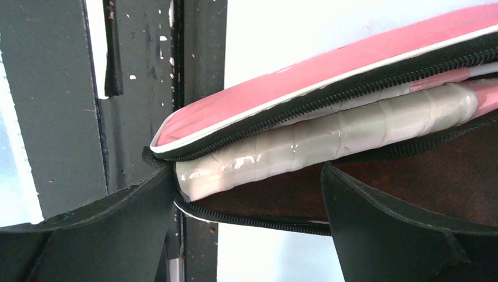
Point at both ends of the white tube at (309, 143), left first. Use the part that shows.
(179, 182) and (475, 94)
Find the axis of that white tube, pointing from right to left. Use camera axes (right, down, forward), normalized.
x=-0.96, y=0.28, z=0.00
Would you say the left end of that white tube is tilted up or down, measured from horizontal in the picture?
Down.
